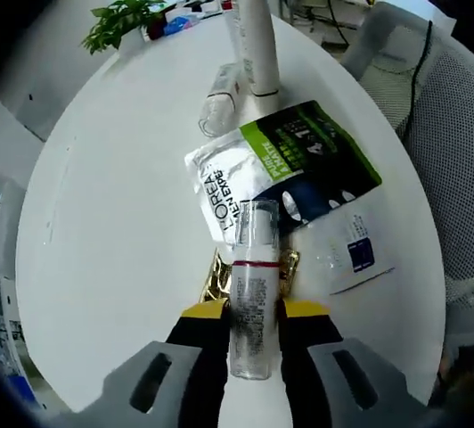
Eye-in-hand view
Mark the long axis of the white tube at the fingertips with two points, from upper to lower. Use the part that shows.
column 257, row 200 and column 252, row 379

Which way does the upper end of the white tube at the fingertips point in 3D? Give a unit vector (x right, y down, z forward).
(0.05, -0.93, 0.37)

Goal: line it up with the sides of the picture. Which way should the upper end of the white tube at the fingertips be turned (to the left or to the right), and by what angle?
turn it 1 degree to the left

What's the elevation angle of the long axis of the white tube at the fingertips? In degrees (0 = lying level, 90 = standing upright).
4 degrees

